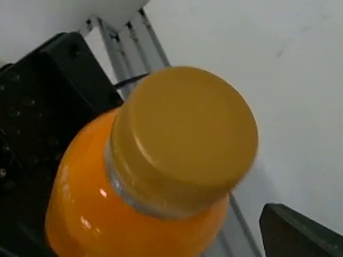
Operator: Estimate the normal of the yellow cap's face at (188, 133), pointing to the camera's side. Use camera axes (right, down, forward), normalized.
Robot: [0.17, -0.47, -0.87]
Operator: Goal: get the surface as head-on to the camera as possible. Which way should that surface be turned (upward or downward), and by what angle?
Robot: turn it 28° downward
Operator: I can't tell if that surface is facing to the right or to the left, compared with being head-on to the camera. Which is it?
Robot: to the right
